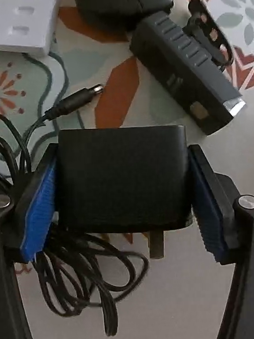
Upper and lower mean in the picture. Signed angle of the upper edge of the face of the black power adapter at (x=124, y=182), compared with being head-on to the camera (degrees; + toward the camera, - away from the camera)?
-2
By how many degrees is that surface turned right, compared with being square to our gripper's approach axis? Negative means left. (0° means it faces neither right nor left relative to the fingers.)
-3
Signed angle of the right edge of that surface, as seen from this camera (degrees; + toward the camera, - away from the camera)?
1
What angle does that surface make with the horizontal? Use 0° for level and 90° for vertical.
6 degrees
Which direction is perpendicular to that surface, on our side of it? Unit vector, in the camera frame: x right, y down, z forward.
x=-0.01, y=-0.08, z=-1.00
